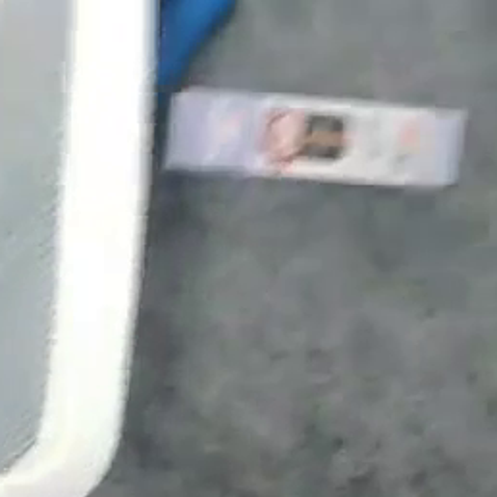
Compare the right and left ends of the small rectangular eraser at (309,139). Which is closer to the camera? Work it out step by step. Ends: left (167,127); right (465,153)
Axis, right to left (right, down, forward): x=-0.93, y=-0.12, z=-0.35
Result: left
